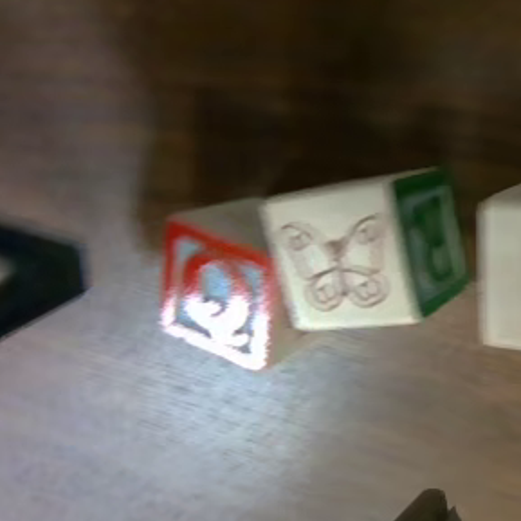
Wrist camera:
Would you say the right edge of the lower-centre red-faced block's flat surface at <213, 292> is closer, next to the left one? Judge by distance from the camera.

yes

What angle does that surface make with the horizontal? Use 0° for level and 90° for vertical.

4 degrees

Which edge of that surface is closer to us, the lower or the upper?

upper

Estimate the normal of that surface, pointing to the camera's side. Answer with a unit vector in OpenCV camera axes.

[-0.68, 0.22, -0.70]

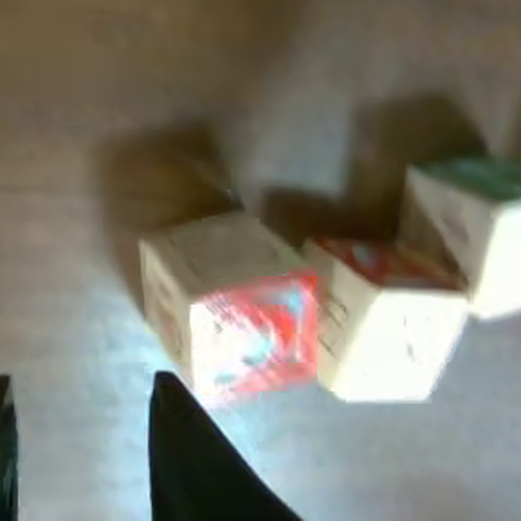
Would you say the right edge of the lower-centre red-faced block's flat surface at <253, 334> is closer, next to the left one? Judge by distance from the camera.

no

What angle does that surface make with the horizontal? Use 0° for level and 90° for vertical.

3 degrees

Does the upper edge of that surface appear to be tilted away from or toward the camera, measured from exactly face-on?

toward

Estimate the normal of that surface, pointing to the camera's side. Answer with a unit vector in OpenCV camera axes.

[0.44, 0.47, -0.77]

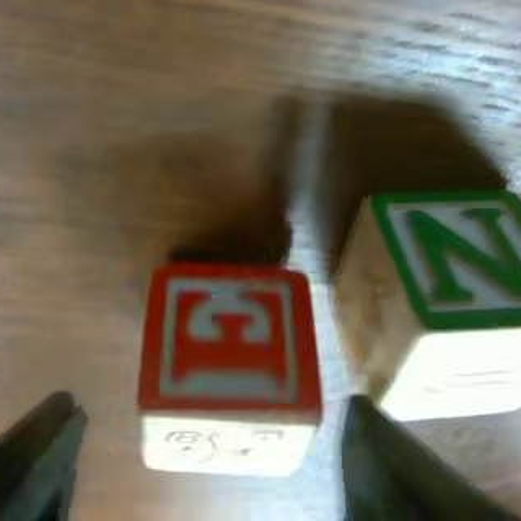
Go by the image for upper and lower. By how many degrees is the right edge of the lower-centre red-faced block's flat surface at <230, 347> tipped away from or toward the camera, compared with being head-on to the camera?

7 degrees away

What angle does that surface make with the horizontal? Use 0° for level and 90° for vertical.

86 degrees

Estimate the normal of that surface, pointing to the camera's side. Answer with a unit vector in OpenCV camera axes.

[0.15, -0.59, -0.79]

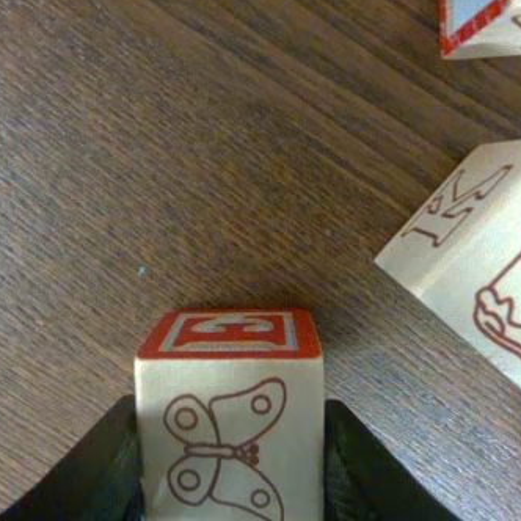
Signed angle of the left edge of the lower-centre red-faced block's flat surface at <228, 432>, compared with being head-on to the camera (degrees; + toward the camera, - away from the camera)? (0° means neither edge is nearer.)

-4

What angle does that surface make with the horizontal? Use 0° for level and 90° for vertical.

4 degrees

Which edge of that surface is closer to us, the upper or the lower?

upper

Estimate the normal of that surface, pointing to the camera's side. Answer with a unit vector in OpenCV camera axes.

[0.01, 0.10, -0.99]

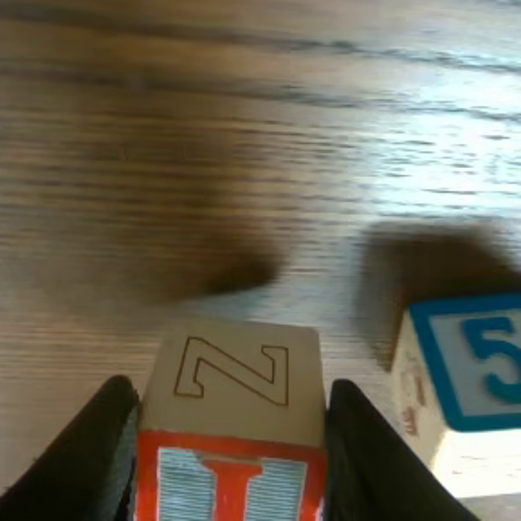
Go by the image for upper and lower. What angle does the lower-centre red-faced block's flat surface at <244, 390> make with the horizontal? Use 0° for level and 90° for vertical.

78 degrees

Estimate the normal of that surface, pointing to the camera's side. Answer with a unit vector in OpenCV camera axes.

[0.13, -0.81, -0.57]

